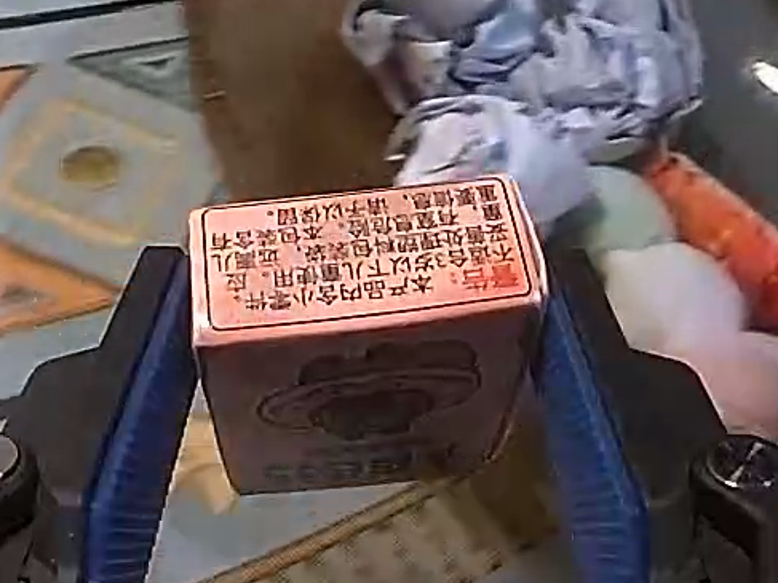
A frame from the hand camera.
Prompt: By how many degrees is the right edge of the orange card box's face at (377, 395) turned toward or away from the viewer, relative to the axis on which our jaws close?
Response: 7 degrees away.

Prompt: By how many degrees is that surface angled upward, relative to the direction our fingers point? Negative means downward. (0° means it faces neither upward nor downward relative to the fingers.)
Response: -23

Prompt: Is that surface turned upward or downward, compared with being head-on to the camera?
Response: Down.

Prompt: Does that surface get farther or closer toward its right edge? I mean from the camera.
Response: Farther.

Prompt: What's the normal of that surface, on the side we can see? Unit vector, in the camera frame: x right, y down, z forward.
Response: (0.16, 0.81, -0.57)

